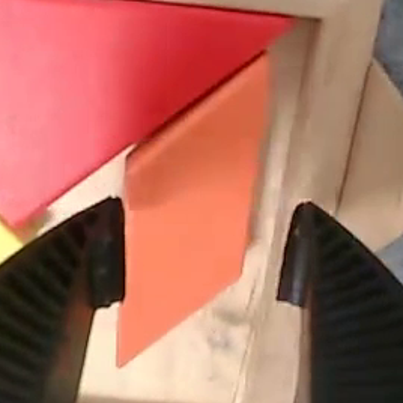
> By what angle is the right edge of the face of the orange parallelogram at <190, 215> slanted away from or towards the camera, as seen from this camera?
2° away
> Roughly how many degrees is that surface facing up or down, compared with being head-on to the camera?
32° down
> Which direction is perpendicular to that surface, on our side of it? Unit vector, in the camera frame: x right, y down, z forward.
x=0.04, y=0.51, z=-0.86
